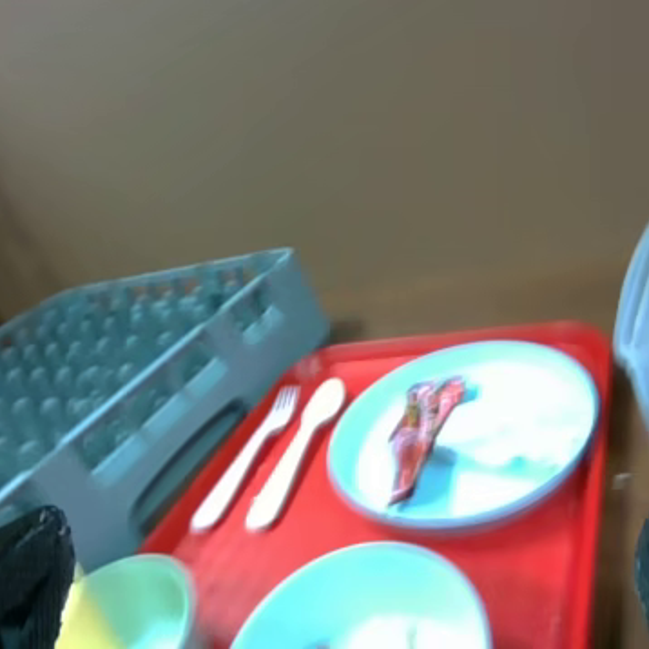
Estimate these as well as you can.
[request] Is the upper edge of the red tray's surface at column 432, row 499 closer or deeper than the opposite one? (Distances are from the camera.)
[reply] Deeper.
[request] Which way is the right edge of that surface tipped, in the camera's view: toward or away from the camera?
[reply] Toward.
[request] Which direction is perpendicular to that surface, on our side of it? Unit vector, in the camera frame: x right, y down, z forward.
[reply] (-0.37, -0.83, -0.42)
